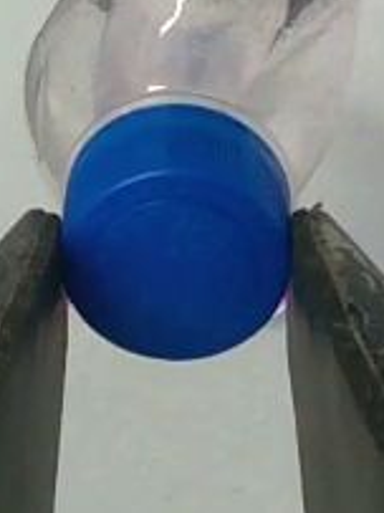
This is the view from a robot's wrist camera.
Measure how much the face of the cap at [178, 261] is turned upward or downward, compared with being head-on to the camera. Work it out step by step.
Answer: Normal (right, down, forward): (0.01, 0.43, -0.90)
Result: 26° down
